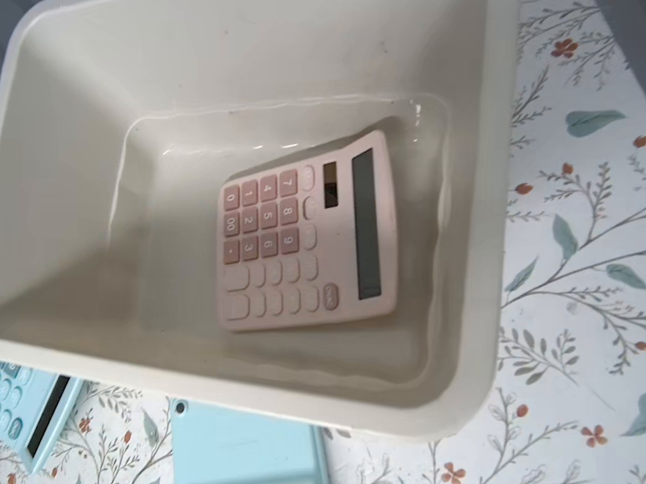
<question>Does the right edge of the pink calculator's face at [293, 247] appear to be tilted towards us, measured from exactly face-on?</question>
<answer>Yes</answer>
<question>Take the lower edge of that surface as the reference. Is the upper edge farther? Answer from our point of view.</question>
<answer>Yes</answer>
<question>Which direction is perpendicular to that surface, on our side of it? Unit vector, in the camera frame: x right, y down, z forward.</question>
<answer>x=-0.34, y=-0.27, z=-0.90</answer>
